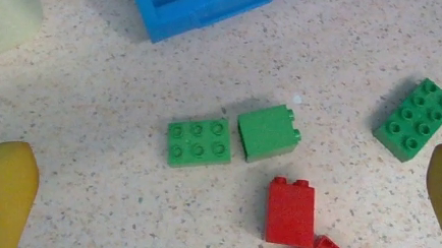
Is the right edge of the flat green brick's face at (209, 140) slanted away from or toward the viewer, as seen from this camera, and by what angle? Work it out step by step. Normal (right, down, forward): (-0.04, -0.21, -0.98)
Result: toward by 4 deg
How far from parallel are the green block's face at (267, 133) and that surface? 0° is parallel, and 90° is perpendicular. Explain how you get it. Normal (right, down, forward): (-0.03, -0.22, -0.97)
Other normal: (-0.04, -0.21, -0.98)
Result: 1 deg
